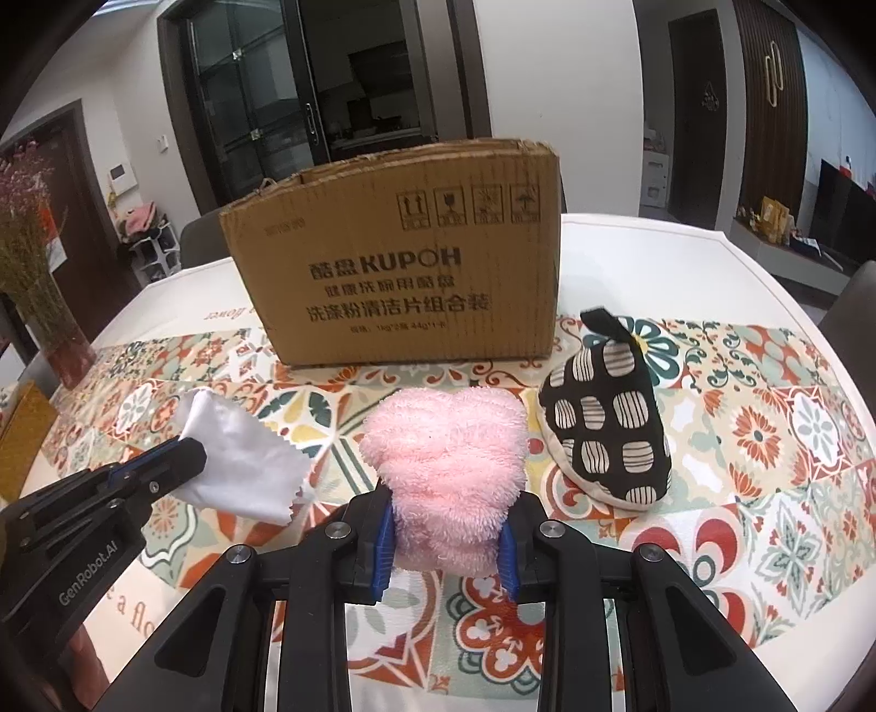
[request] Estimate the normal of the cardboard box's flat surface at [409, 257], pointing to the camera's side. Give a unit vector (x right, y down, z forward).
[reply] x=-0.10, y=0.66, z=-0.74
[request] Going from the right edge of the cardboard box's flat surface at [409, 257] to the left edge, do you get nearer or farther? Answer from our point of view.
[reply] farther
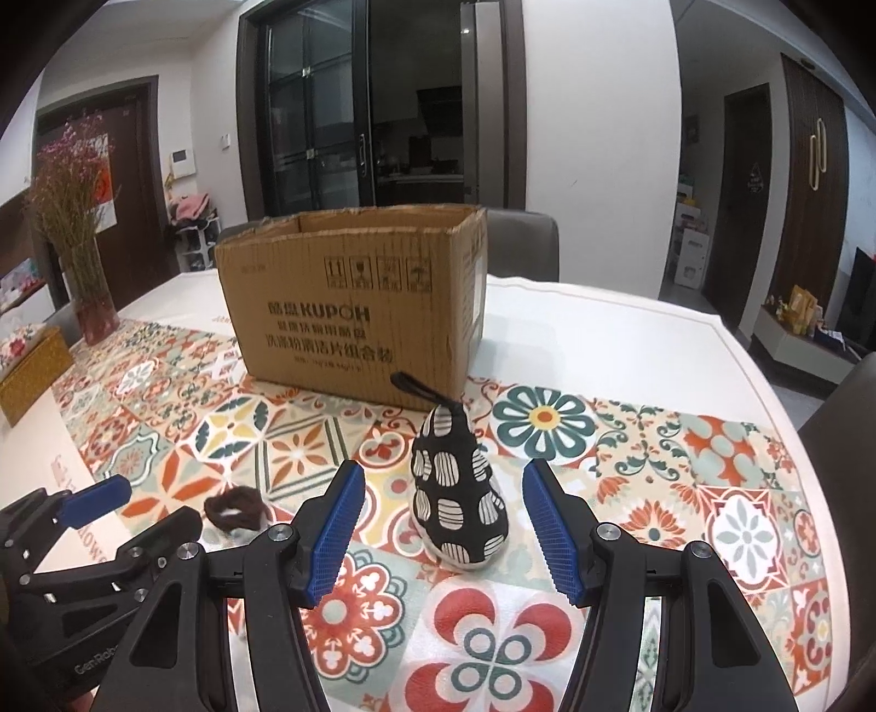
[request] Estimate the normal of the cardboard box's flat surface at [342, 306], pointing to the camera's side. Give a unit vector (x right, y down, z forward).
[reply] x=-0.28, y=0.52, z=-0.81
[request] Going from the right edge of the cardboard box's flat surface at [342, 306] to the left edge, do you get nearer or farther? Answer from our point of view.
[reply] farther
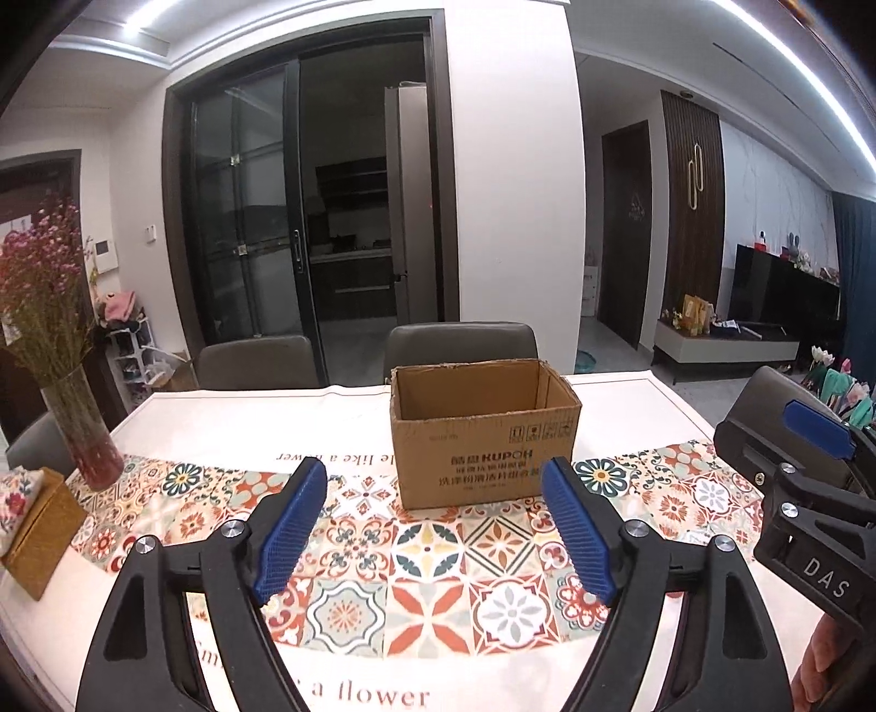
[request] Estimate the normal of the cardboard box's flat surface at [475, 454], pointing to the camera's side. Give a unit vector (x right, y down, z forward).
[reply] x=0.07, y=0.39, z=-0.92
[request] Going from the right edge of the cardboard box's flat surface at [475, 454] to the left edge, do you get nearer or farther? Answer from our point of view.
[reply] nearer
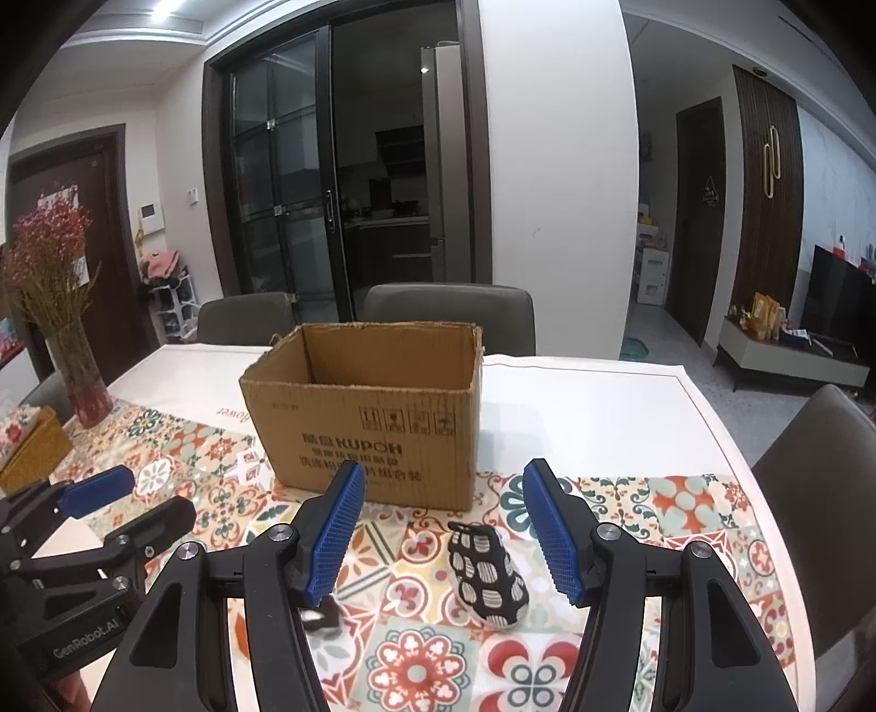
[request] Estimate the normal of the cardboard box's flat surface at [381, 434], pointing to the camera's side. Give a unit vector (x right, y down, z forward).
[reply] x=-0.16, y=0.46, z=-0.88
